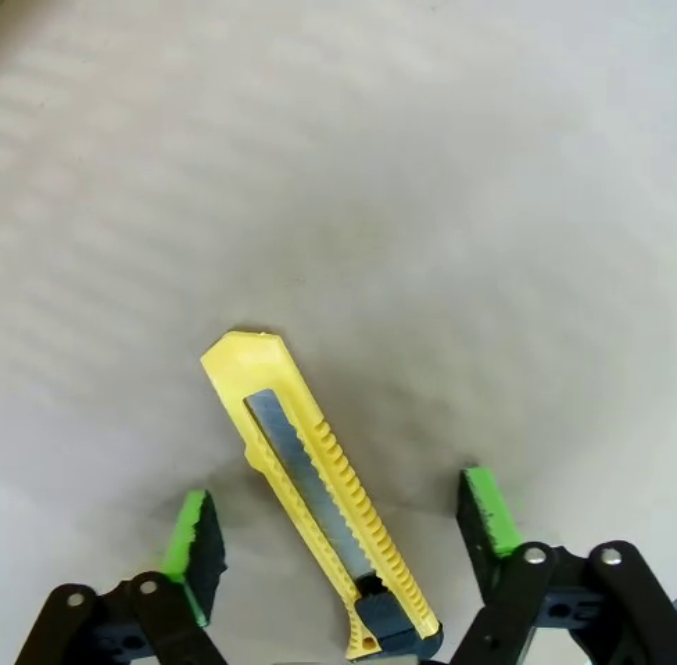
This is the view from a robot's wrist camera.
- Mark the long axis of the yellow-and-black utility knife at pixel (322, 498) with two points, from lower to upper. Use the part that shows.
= (420, 662) and (231, 330)
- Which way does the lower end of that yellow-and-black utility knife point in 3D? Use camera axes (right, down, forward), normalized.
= x=0.42, y=0.88, z=0.24
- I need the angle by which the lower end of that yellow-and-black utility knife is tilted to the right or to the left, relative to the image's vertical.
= 30° right
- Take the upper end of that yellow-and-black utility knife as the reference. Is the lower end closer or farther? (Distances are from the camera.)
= Farther
